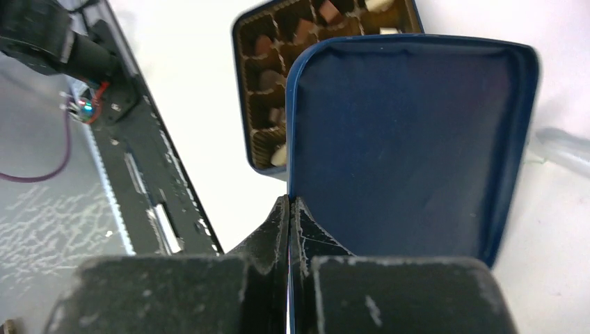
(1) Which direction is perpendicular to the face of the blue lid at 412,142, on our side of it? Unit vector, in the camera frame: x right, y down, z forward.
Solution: [0.26, 0.25, -0.93]
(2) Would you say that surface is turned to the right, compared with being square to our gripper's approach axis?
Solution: yes
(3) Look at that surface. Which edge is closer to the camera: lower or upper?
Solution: the upper edge
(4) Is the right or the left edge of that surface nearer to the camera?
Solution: the left edge
